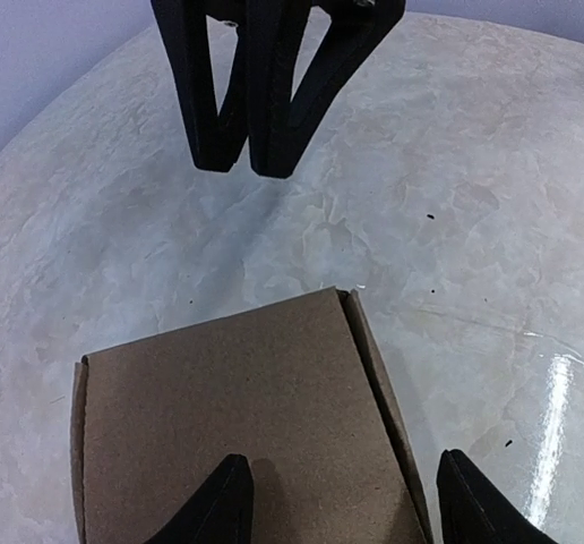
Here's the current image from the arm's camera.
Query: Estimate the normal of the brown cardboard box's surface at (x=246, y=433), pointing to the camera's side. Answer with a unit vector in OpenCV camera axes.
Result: (-0.22, -0.61, -0.76)
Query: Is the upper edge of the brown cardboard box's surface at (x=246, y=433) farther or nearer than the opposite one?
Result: Farther
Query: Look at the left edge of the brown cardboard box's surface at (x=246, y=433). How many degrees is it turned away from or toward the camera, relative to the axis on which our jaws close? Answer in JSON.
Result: {"direction": "away", "degrees": 7}
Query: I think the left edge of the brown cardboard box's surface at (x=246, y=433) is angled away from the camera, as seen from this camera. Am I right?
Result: Yes
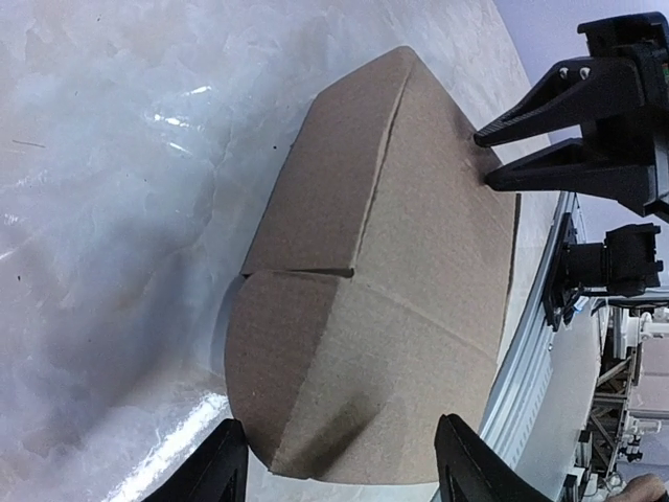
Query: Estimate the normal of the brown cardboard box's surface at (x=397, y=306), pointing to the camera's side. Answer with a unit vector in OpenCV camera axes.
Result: (0.62, -0.08, -0.78)
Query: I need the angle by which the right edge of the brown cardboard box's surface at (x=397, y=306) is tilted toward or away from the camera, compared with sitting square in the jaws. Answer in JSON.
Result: {"direction": "away", "degrees": 39}
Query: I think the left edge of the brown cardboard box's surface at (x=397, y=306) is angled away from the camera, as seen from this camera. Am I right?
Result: No
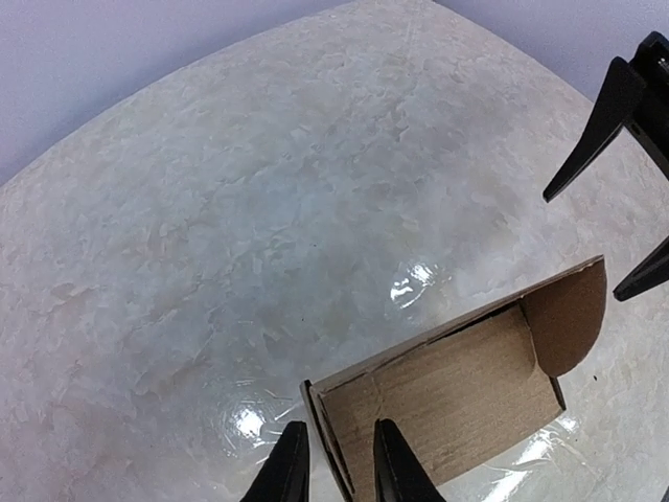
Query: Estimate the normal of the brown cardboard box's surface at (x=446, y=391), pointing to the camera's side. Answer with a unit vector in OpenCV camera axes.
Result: (0.06, -0.36, -0.93)
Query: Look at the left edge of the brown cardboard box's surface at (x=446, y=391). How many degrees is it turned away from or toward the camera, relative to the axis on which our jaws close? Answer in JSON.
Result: {"direction": "toward", "degrees": 4}
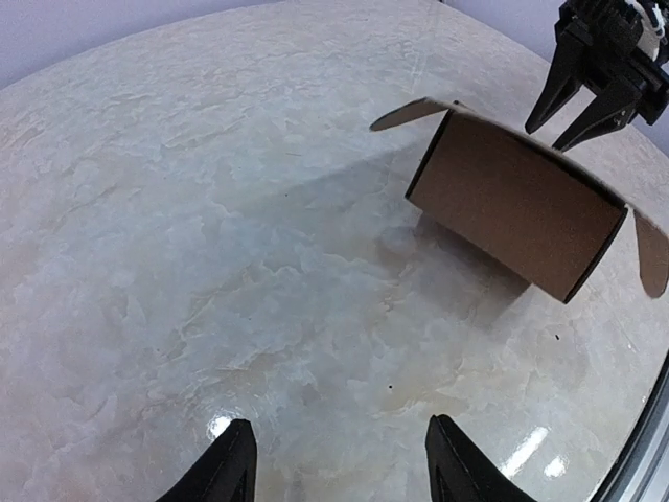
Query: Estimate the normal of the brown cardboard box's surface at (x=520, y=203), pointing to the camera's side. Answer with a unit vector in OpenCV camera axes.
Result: (-0.55, 0.26, -0.80)
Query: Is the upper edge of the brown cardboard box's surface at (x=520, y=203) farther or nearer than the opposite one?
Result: Nearer
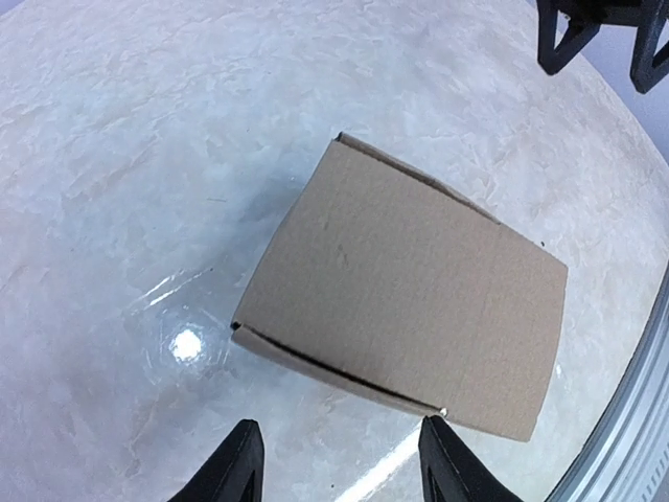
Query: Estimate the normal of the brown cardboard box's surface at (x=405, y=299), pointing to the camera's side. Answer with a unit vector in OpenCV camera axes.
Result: (0.20, -0.29, -0.94)
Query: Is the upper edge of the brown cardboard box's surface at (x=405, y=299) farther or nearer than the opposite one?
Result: Farther
